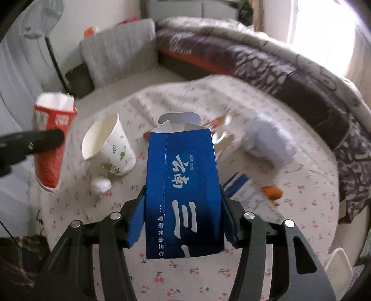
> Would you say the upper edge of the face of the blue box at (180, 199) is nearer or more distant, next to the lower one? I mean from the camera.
More distant
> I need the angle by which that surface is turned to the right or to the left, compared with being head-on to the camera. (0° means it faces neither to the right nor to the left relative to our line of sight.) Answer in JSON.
{"direction": "left", "degrees": 5}
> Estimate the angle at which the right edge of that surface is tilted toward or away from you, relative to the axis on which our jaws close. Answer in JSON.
{"direction": "toward", "degrees": 5}
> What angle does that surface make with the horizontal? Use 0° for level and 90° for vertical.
6 deg
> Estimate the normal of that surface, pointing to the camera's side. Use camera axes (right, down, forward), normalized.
[-0.06, -0.50, -0.87]
